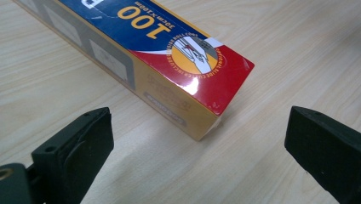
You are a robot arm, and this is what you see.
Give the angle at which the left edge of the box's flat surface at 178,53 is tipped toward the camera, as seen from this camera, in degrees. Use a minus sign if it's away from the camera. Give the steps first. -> Normal (right, down, forward): (0.17, -0.40, -0.90)
Result: 12
